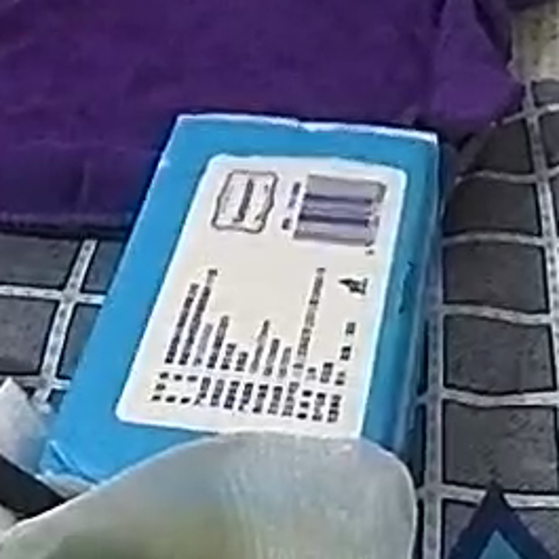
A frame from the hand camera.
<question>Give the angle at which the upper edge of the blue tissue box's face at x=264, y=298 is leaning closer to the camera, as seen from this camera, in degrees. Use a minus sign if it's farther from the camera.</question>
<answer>-46</answer>
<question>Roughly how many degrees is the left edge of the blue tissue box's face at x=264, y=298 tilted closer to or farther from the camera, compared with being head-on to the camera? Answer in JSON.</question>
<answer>{"direction": "farther", "degrees": 3}</answer>
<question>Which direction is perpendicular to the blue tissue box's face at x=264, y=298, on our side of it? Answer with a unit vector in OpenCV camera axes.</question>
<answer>[-0.03, -0.72, -0.69]</answer>
